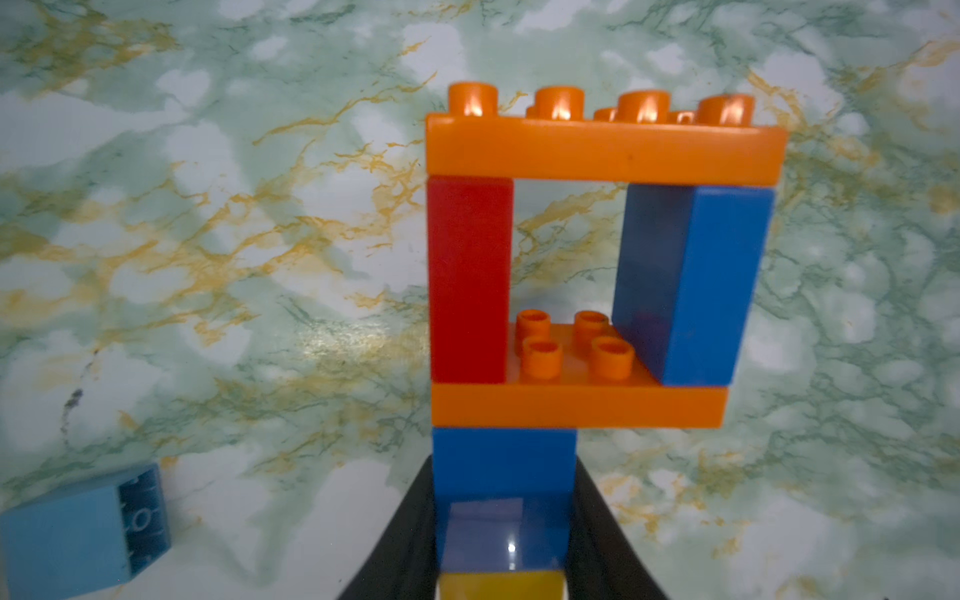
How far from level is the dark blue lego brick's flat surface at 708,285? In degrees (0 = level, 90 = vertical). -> 17 degrees
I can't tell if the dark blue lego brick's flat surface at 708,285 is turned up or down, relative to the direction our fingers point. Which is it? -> up
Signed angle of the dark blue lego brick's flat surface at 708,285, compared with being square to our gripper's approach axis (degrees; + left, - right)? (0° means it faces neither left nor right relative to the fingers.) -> -1
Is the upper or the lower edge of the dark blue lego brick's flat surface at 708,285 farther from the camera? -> the lower edge
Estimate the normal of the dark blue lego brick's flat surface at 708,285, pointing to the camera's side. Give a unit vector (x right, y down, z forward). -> (-0.02, 0.30, -0.95)
